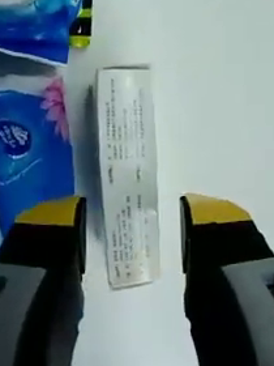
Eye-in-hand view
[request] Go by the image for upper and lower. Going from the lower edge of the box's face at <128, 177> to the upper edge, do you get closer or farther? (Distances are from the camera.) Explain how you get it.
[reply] Normal (right, down, forward): x=0.31, y=0.22, z=-0.93
Result: Closer
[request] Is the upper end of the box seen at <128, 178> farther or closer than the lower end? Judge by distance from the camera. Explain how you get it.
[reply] Ends: upper <120, 67>; lower <136, 287>
Axis, lower to upper (right, down, forward): x=-0.06, y=-0.97, z=-0.25
Result: Closer
